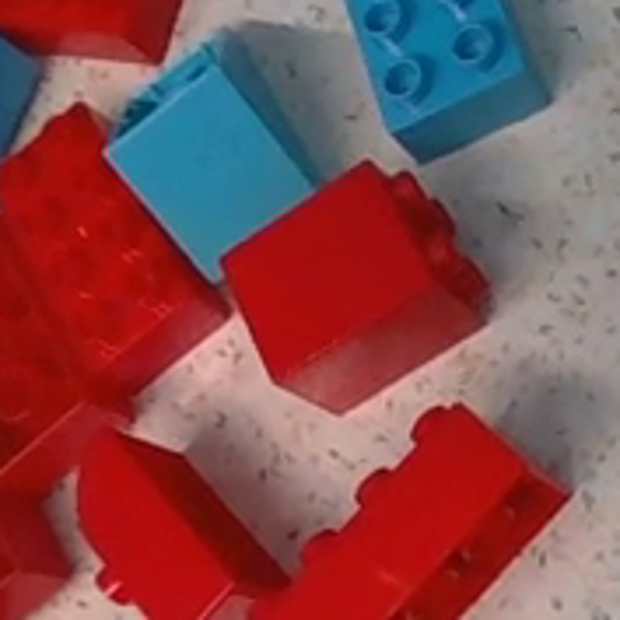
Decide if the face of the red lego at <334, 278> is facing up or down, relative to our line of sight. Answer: Up.
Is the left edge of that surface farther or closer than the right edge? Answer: Farther.
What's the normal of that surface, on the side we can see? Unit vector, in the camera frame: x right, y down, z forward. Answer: [-0.42, -0.27, -0.87]
